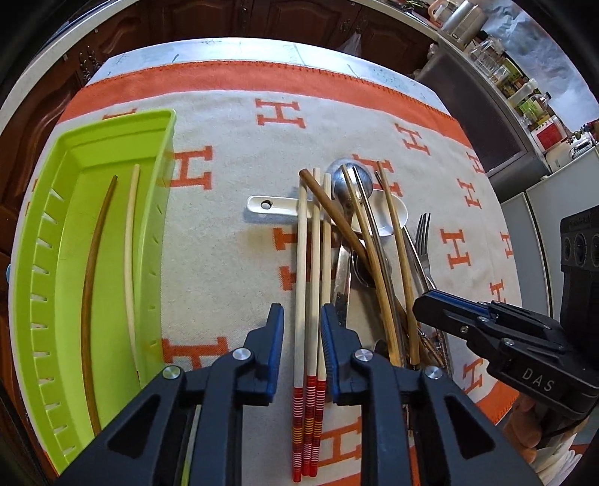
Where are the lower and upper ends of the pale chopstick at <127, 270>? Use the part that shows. <140, 377> and <138, 164>
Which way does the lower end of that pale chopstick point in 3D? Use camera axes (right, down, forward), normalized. x=0.16, y=0.95, z=-0.26
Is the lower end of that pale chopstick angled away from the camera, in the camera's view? Nope
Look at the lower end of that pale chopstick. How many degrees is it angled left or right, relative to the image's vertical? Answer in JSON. {"direction": "right", "degrees": 1}
